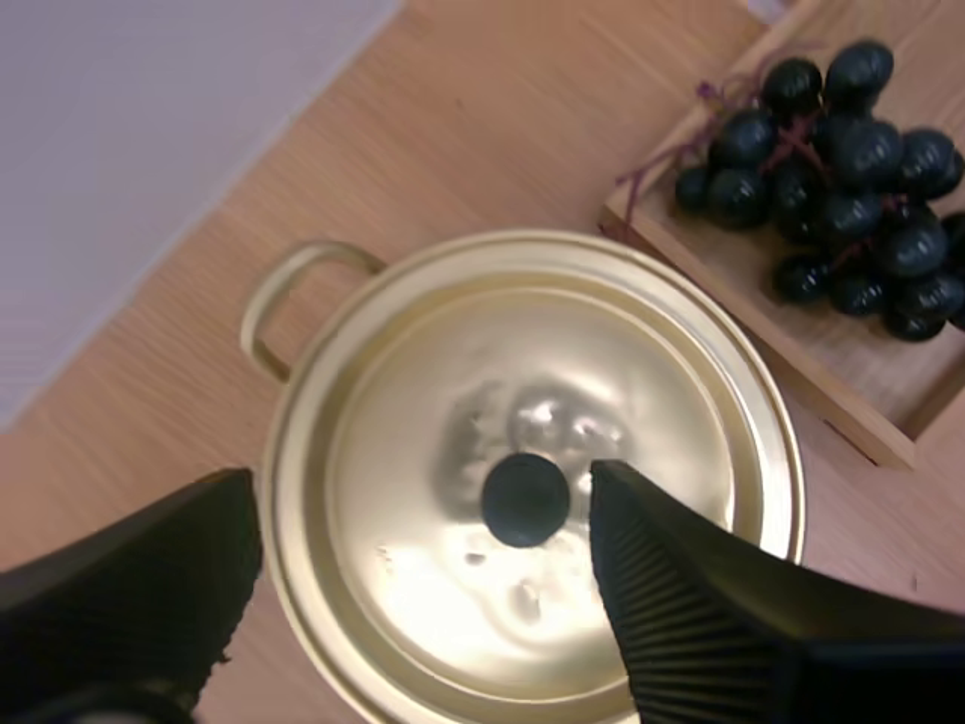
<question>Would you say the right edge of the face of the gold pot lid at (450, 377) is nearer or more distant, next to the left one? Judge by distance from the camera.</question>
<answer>nearer</answer>
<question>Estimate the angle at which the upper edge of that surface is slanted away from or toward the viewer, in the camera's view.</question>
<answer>5° away from the viewer</answer>
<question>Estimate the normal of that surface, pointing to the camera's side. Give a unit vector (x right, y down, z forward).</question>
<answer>x=-0.09, y=-0.11, z=-0.99</answer>
